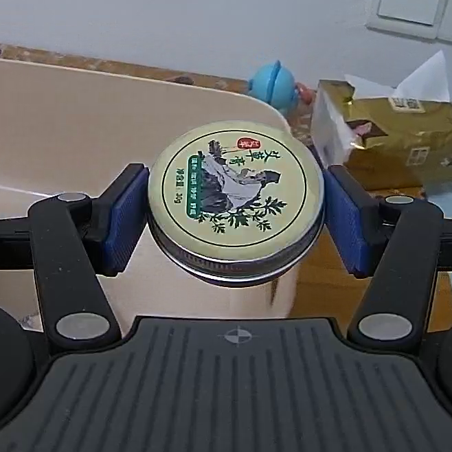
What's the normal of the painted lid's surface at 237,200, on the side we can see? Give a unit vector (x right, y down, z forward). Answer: [0.00, -0.48, -0.88]
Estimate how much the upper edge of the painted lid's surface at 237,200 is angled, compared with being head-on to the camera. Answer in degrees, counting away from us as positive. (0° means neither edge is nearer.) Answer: 32
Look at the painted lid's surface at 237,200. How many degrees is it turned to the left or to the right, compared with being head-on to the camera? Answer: right by 1°
